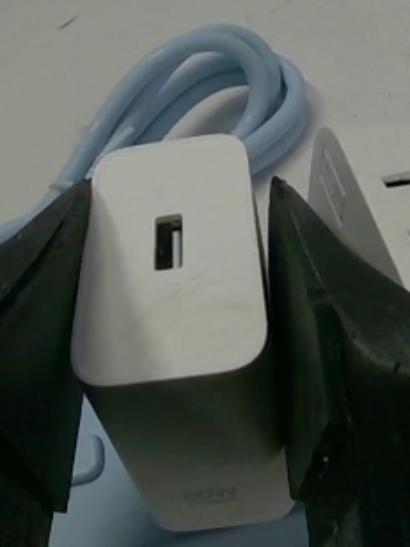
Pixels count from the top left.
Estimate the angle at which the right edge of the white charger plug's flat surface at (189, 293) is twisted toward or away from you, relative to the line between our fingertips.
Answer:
toward me by 1°
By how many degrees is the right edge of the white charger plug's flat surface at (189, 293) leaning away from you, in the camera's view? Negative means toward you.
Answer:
-3
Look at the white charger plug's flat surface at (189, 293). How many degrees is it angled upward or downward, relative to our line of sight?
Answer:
upward by 33°
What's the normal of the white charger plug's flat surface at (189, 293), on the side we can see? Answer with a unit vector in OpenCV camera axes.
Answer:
[-0.03, -0.57, -0.82]
